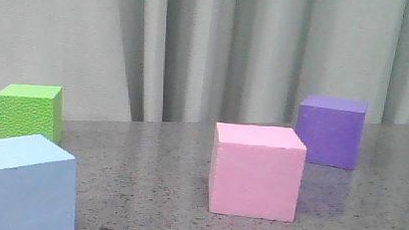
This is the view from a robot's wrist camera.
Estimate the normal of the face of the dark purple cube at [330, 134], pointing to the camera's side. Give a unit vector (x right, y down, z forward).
x=-0.31, y=0.20, z=-0.93
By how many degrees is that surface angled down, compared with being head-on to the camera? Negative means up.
13
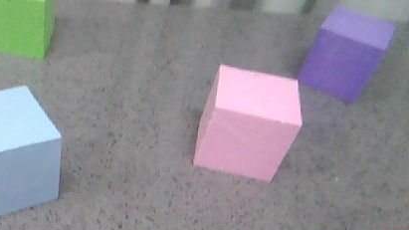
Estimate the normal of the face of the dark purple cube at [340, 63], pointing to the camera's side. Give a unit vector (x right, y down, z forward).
x=-0.38, y=0.47, z=-0.80
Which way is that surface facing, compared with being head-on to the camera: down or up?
down
